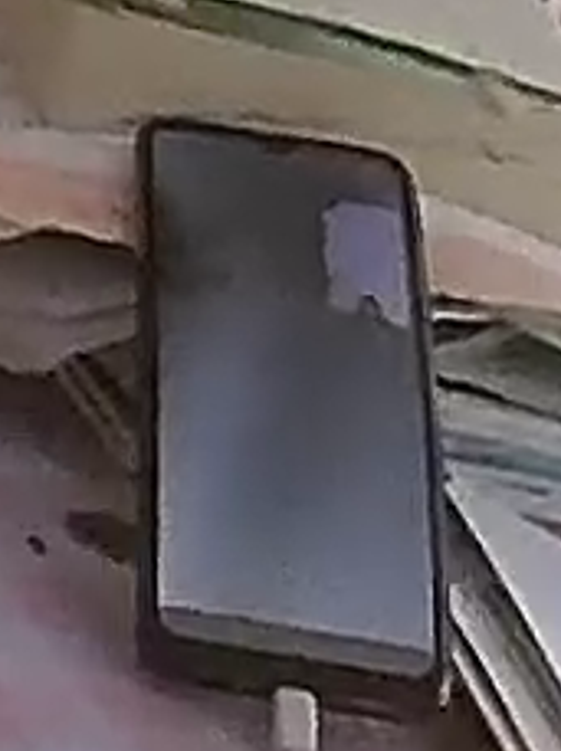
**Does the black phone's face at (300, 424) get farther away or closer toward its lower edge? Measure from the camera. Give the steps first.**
Normal (right, down, forward): (0.18, -0.59, -0.78)
Result: closer

